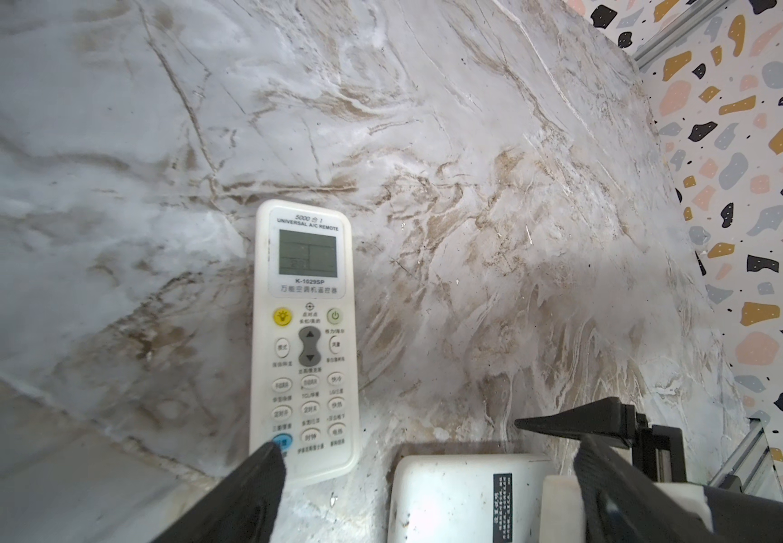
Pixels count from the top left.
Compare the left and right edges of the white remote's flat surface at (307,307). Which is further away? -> right
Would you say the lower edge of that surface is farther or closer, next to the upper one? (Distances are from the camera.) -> closer
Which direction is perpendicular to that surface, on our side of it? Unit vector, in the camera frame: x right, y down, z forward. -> (0.45, -0.27, -0.85)
